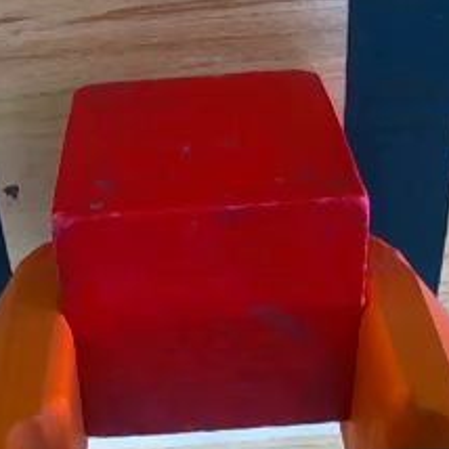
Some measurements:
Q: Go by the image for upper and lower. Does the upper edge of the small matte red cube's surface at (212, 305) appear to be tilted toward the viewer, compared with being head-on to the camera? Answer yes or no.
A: Yes.
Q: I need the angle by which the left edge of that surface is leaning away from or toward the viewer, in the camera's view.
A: 5° toward.
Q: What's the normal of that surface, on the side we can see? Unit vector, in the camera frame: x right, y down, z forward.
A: x=0.08, y=0.51, z=-0.86
